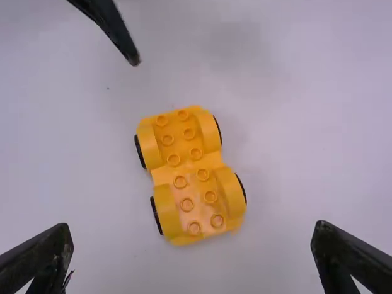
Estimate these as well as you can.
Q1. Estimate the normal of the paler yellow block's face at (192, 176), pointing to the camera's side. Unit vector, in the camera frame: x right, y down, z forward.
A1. x=0.05, y=-0.39, z=-0.92

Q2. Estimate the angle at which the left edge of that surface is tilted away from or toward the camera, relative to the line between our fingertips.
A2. 3 deg toward the camera

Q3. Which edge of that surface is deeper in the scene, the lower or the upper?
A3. the upper edge

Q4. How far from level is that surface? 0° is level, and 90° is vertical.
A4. 1 deg

